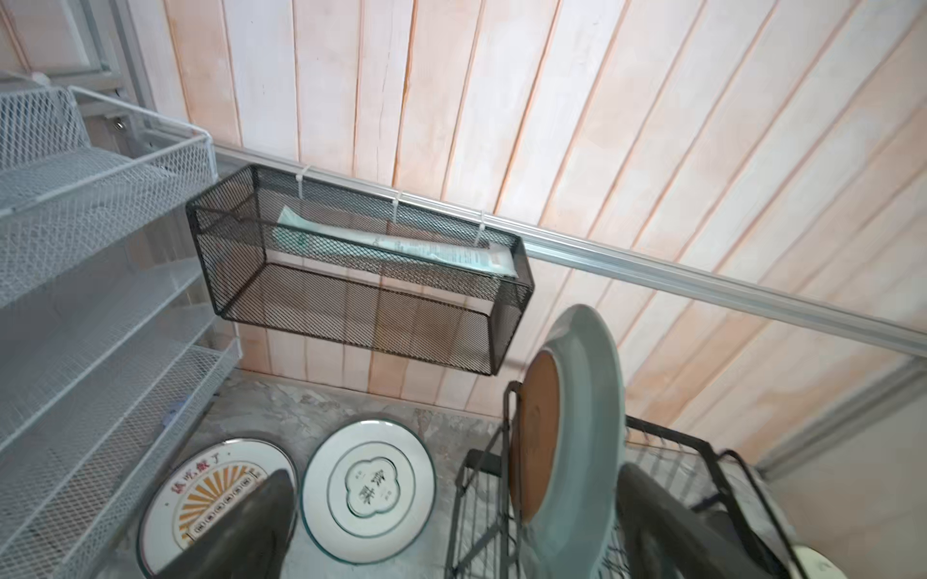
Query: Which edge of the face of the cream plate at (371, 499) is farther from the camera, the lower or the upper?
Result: upper
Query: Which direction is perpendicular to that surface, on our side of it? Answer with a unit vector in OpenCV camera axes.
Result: x=0.25, y=-0.78, z=-0.58
